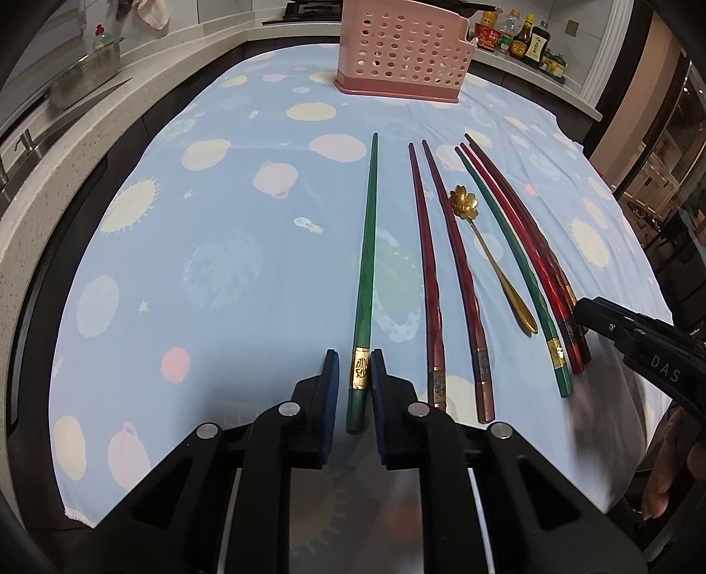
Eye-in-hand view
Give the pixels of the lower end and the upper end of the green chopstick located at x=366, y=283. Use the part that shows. x=355, y=434 and x=375, y=133
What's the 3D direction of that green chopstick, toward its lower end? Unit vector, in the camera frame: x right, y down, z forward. (-0.08, 0.87, -0.49)
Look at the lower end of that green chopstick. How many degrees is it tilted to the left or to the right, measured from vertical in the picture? Left by 4 degrees.
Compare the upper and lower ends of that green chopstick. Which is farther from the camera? Upper.
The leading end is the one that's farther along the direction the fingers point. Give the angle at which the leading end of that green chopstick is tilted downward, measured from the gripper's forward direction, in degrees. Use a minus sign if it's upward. -45
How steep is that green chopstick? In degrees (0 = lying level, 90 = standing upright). 0 degrees.
